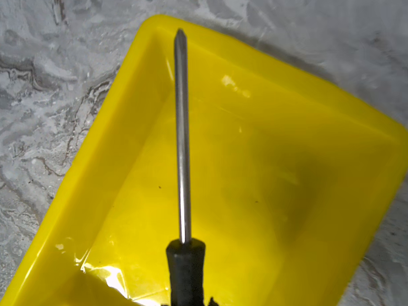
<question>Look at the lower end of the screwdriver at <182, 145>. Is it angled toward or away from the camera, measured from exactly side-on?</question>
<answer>Toward the camera.</answer>
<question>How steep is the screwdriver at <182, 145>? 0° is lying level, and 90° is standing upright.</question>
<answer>9 deg.</answer>
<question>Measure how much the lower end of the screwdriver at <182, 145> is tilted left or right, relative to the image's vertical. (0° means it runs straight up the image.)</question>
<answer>Right by 2 deg.</answer>
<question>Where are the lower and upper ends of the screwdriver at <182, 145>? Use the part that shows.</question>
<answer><185, 244> and <179, 29></answer>
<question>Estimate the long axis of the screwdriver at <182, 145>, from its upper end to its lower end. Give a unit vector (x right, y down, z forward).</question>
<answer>(0.03, 0.99, -0.10)</answer>
